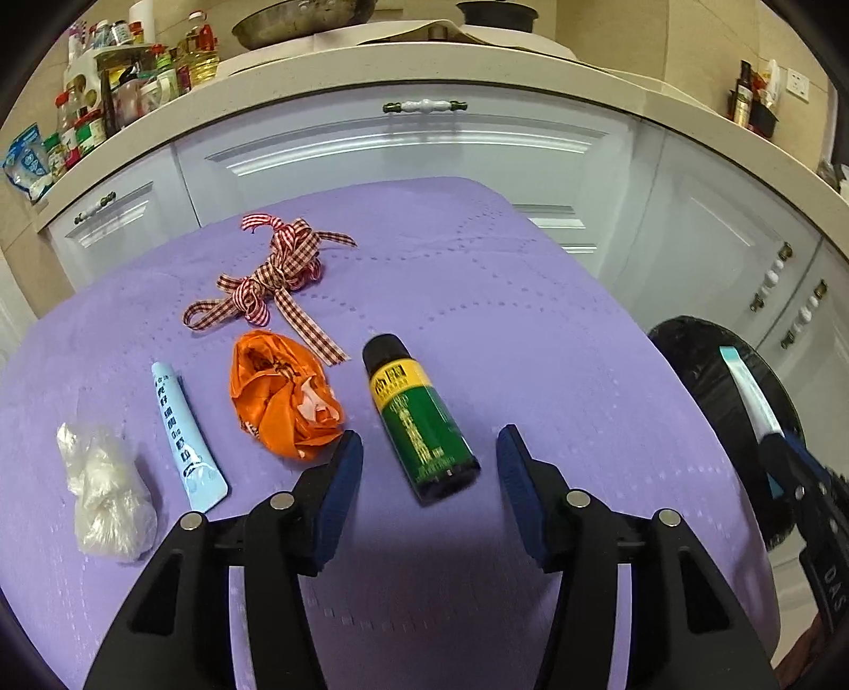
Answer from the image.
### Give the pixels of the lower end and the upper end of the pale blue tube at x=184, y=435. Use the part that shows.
x=215, y=507 and x=162, y=360

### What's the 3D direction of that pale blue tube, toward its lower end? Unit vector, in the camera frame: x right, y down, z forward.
(0.64, 0.66, -0.39)

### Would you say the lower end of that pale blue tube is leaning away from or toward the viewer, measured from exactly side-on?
Toward the viewer.

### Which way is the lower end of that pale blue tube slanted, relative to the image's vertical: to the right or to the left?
To the right.

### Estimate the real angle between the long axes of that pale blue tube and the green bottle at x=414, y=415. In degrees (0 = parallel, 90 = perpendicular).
18°.

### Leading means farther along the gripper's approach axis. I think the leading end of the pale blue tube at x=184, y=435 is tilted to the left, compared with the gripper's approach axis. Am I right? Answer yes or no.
Yes.

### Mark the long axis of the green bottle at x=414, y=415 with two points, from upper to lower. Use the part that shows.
x=375, y=337 and x=454, y=493

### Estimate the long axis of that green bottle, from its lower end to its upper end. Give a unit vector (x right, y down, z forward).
(-0.41, -0.68, 0.61)

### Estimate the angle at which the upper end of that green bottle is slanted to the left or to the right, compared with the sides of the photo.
To the left by 27°.

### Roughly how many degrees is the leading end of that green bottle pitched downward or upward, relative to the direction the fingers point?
Upward by 35°.

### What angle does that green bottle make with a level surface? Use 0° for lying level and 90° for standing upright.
0°.

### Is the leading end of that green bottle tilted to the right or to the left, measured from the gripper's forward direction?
To the left.

